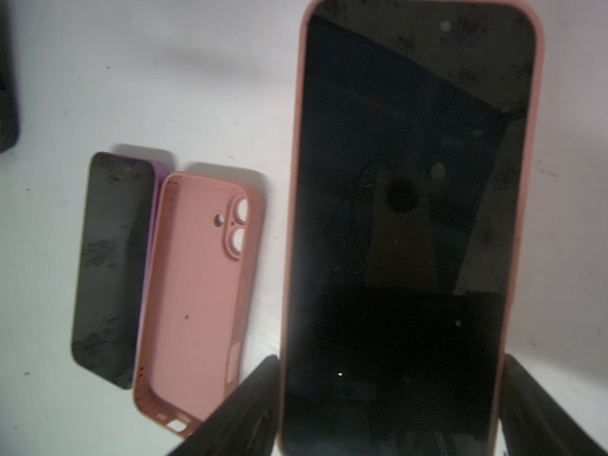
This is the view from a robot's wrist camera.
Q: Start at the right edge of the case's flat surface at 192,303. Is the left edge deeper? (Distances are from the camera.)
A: yes
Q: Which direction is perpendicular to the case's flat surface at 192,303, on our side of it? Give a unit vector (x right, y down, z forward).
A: [-0.52, 0.02, -0.85]
